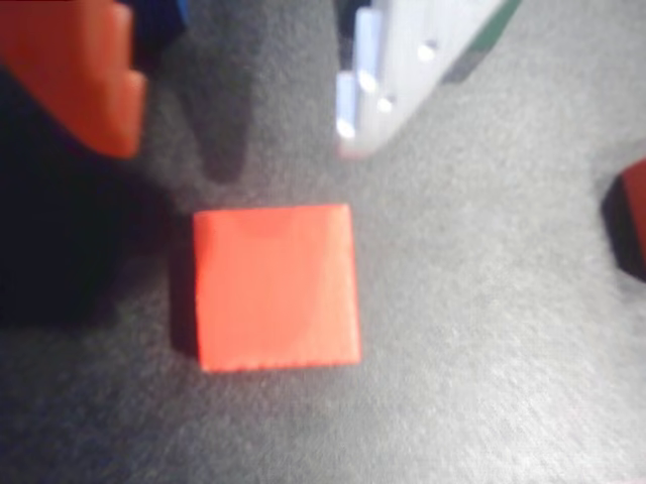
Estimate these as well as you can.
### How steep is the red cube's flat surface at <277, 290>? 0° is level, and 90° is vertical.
2°

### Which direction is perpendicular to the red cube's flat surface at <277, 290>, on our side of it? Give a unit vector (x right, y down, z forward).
x=0.06, y=-0.16, z=-0.98

